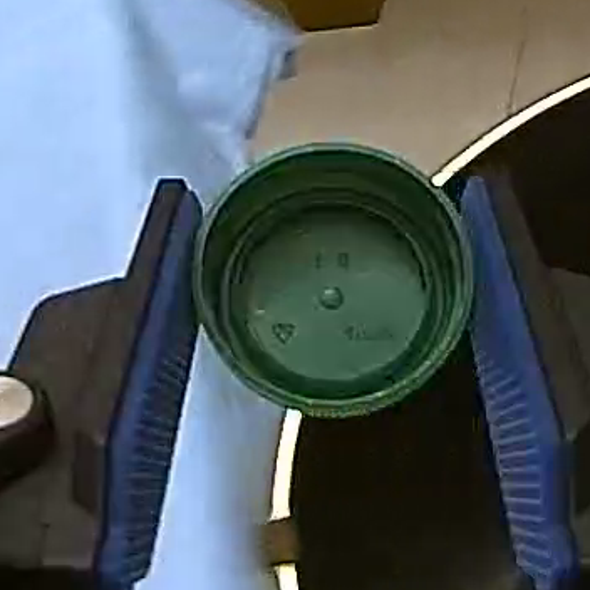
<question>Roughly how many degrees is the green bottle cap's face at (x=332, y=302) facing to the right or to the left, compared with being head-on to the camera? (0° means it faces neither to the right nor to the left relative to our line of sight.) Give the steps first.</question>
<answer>Normal (right, down, forward): [-0.10, -0.07, -0.99]
Result: 4 degrees left</answer>
